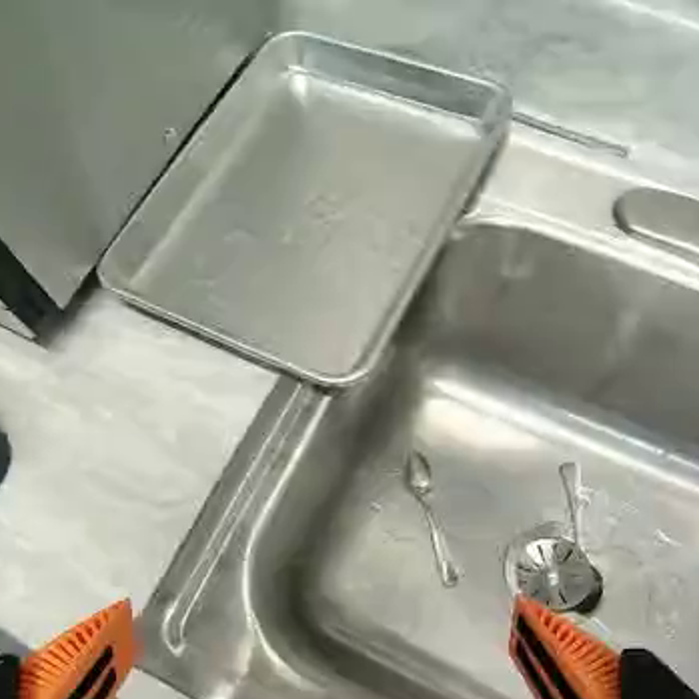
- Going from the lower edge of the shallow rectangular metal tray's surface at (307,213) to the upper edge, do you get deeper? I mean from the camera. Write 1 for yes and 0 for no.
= 1
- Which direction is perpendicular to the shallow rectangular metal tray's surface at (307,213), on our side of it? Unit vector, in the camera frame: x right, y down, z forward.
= [-0.03, -0.56, -0.83]
